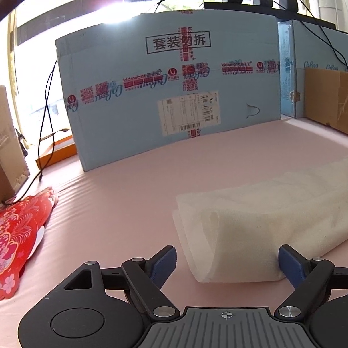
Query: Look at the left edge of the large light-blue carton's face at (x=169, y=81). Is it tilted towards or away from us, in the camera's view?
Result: Towards us.
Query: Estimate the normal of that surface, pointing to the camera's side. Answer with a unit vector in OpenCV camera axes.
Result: [0.25, 0.36, -0.90]
